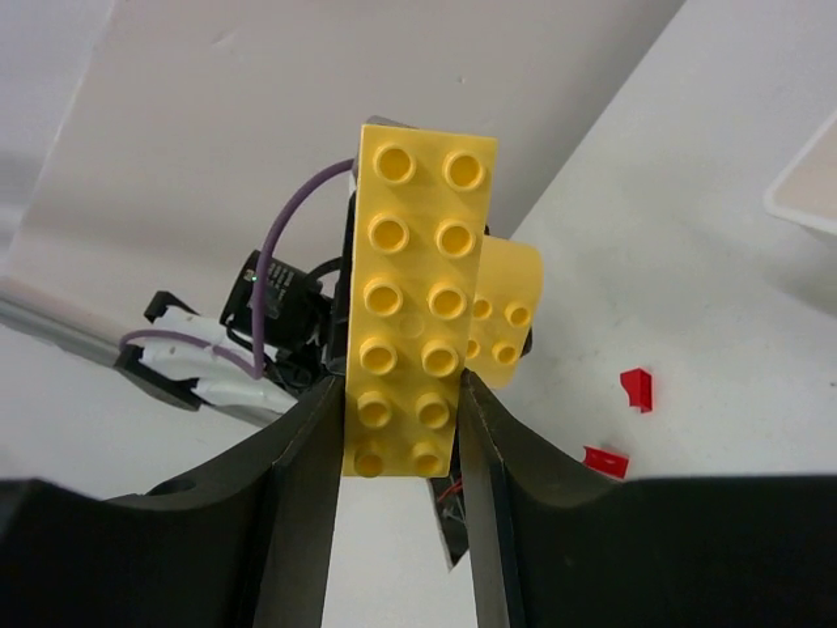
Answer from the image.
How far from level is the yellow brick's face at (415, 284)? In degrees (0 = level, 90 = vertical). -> 81°
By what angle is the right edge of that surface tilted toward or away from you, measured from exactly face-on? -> away by 4°
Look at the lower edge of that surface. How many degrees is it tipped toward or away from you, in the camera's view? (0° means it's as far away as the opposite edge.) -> away by 14°
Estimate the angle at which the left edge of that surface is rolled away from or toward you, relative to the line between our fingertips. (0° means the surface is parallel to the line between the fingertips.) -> toward by 5°
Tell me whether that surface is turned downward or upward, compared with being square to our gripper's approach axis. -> up
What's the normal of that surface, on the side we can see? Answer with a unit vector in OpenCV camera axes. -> [0.08, 0.30, -0.95]
